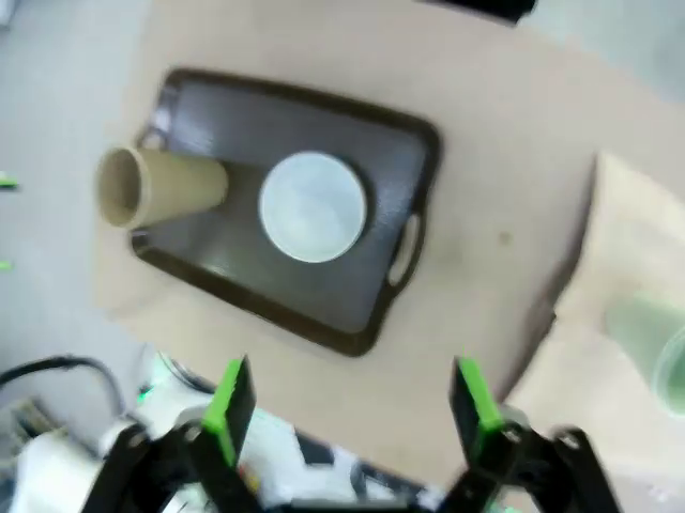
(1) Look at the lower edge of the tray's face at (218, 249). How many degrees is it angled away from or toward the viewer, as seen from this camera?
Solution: away from the viewer by 11 degrees
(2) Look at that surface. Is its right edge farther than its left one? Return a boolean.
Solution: false
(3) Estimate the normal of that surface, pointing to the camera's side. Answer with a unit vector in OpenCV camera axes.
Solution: (-0.28, 0.17, -0.94)
